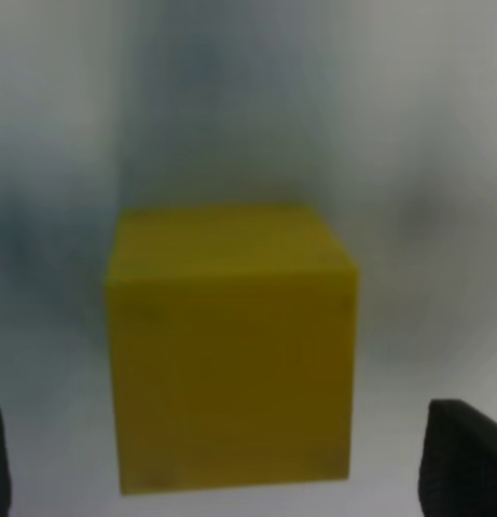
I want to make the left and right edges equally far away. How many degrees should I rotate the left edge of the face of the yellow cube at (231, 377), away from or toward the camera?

turn it 6 degrees away from the camera

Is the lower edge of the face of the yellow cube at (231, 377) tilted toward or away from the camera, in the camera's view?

away

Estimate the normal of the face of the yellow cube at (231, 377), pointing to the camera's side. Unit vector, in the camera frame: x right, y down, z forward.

x=0.11, y=0.30, z=-0.95

